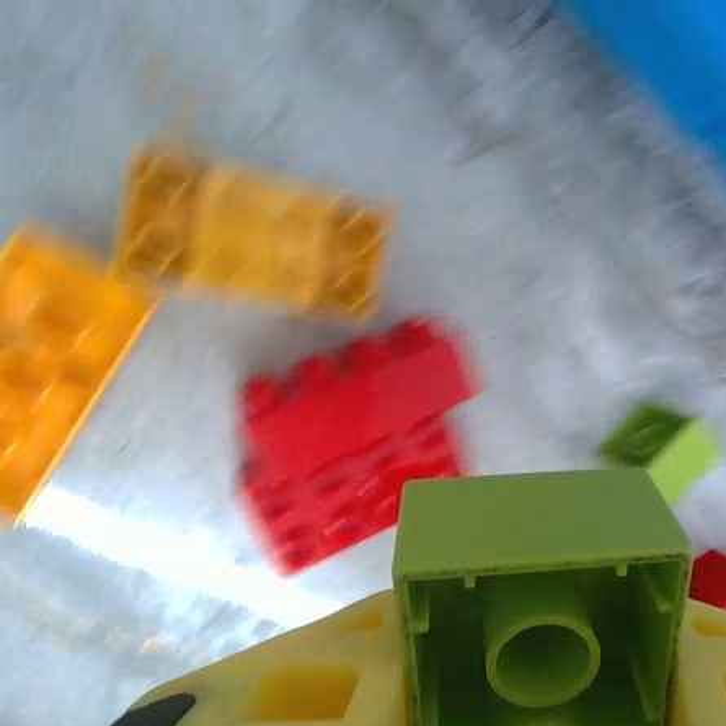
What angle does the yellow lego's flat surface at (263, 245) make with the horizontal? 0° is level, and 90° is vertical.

3 degrees.

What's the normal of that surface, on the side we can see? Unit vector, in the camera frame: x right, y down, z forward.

x=0.23, y=0.17, z=-0.96

